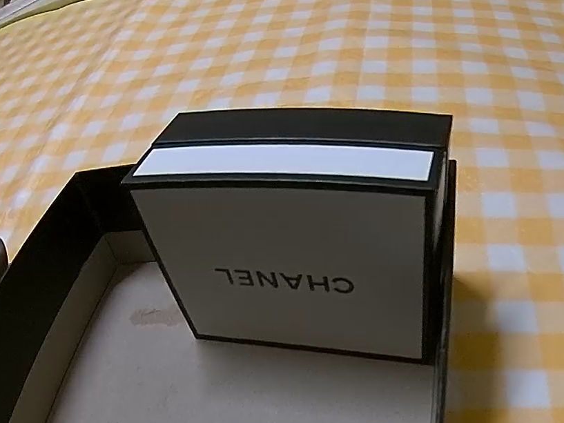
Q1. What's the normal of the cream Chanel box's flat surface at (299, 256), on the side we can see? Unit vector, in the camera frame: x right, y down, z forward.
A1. x=-0.29, y=0.62, z=-0.73

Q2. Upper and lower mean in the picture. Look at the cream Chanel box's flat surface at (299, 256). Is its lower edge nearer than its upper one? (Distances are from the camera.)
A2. no

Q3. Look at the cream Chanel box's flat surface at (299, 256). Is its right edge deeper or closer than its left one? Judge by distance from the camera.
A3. closer

